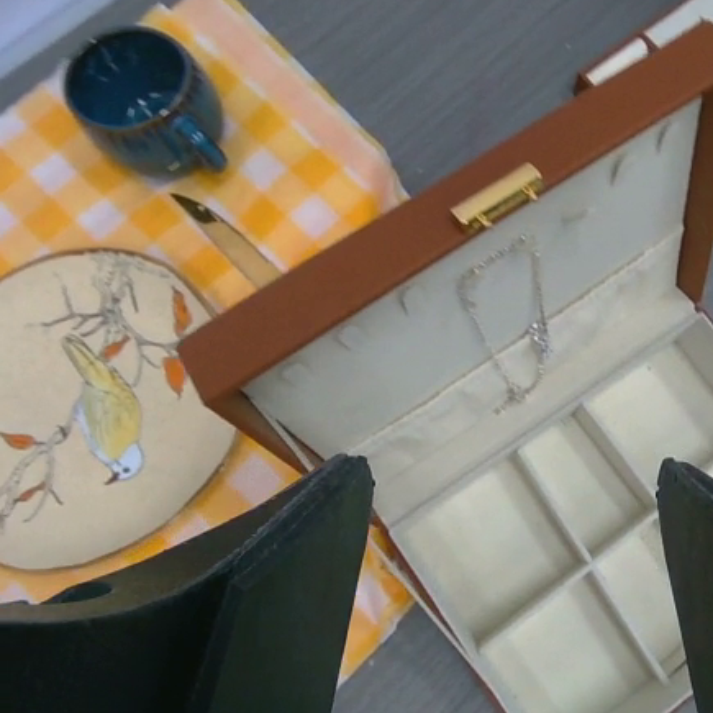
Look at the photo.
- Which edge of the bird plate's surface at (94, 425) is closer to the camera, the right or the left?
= Right.
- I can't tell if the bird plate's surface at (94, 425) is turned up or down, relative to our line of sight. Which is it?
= Up.
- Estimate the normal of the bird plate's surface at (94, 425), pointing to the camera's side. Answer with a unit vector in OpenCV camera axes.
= (-0.19, -0.28, -0.94)
